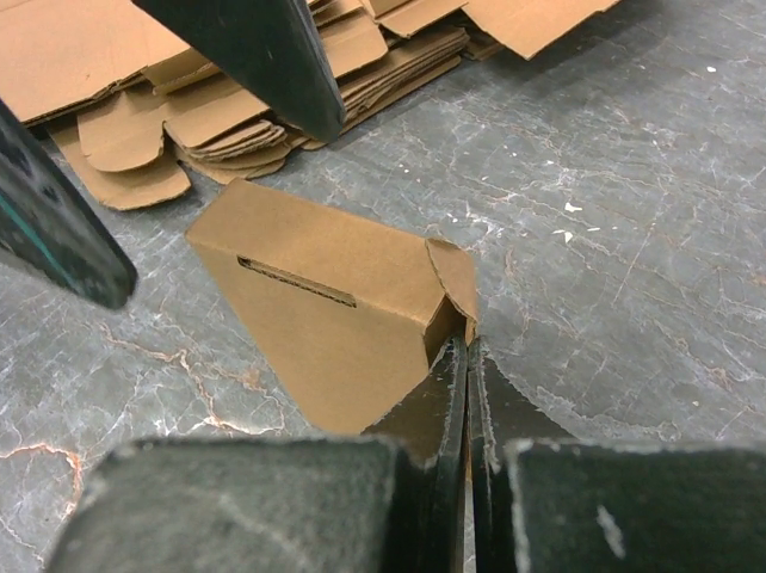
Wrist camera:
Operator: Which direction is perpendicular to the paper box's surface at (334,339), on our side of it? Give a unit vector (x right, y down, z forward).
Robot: x=-0.50, y=0.68, z=-0.53
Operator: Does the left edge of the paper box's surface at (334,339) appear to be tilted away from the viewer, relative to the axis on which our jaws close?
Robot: Yes.
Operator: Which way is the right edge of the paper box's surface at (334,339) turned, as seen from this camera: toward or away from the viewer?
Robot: Toward the viewer.
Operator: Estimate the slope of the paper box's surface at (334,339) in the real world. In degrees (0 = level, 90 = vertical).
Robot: 84°.
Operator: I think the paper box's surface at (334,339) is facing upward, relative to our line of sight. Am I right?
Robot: No.
